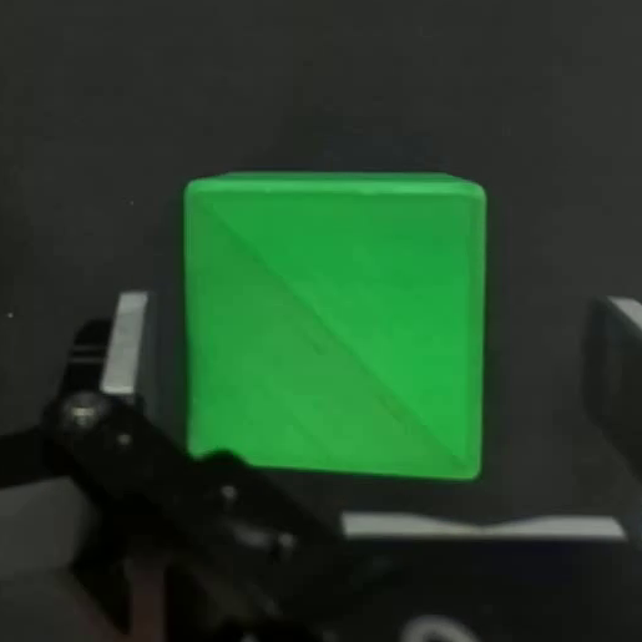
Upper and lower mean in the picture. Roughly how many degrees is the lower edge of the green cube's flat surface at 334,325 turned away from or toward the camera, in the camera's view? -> 12 degrees away
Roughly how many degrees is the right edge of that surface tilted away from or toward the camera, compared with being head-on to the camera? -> 5 degrees toward
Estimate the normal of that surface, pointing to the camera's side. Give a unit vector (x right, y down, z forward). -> [-0.09, 0.20, -0.97]
